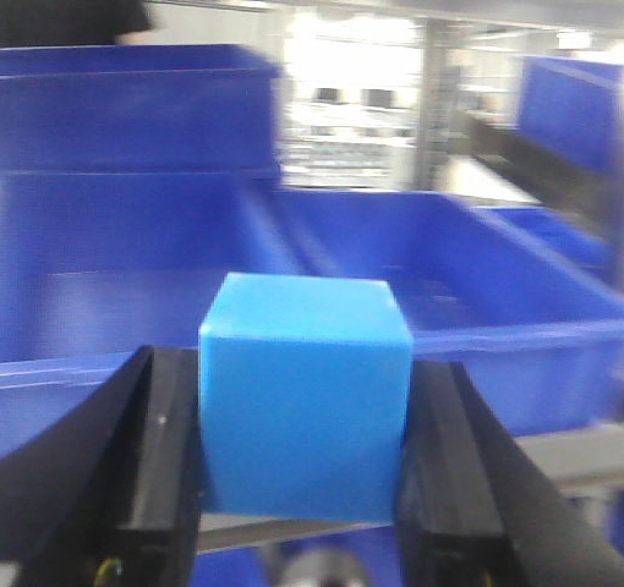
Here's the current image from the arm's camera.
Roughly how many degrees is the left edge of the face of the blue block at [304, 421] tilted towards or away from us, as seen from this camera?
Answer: 1° towards
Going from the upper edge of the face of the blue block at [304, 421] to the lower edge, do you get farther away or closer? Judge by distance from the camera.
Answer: farther away
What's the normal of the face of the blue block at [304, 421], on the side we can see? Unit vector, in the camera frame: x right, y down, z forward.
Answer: x=0.02, y=0.41, z=-0.91
